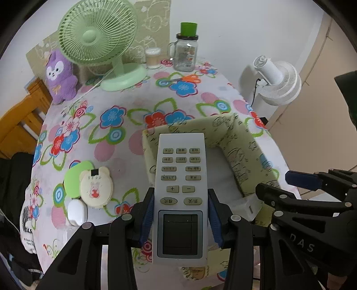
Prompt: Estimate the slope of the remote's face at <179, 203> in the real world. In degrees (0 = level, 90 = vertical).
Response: 6 degrees

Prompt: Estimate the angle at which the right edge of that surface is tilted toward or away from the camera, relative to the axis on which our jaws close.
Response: 4 degrees toward

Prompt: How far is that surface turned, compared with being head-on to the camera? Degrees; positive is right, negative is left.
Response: -3

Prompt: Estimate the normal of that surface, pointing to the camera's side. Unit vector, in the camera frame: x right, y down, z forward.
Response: (-0.06, -0.51, -0.86)

